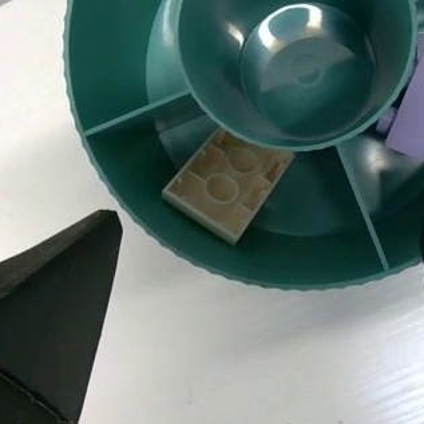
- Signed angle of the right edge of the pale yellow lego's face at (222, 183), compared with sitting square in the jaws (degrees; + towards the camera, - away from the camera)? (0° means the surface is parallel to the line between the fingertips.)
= -18
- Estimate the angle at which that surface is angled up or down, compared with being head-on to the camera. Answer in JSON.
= {"direction": "up", "degrees": 31}
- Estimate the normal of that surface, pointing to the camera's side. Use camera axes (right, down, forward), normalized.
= (0.20, -0.46, -0.87)
